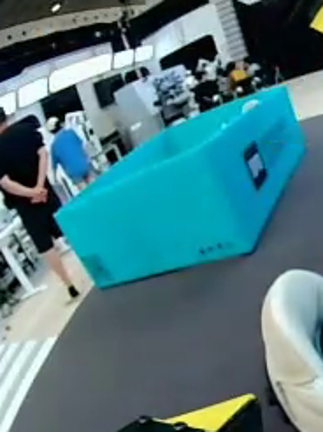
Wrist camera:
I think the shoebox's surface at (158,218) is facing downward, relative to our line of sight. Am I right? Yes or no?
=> yes
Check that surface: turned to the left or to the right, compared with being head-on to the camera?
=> to the left
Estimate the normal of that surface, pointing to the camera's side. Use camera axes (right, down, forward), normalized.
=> x=-0.45, y=0.52, z=-0.73
